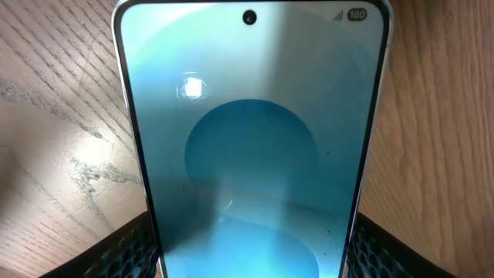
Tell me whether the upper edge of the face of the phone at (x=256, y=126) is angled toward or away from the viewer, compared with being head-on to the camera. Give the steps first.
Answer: Normal (right, down, forward): [-0.04, 0.37, -0.93]
Result: toward
